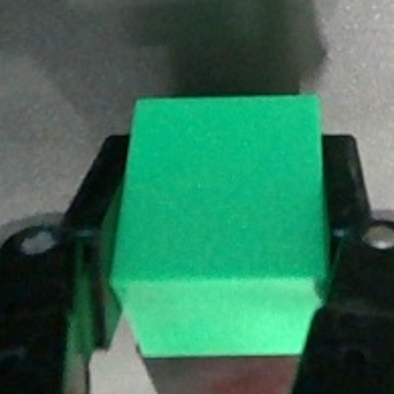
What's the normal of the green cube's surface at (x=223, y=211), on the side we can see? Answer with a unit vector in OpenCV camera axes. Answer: (-0.07, -0.45, -0.89)
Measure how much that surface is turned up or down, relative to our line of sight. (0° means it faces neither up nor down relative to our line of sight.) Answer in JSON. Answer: {"direction": "up", "degrees": 26}
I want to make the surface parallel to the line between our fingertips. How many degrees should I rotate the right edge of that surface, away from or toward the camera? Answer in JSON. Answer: {"turn": "toward", "degrees": 2}
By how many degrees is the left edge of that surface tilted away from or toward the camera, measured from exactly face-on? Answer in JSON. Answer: {"direction": "away", "degrees": 3}
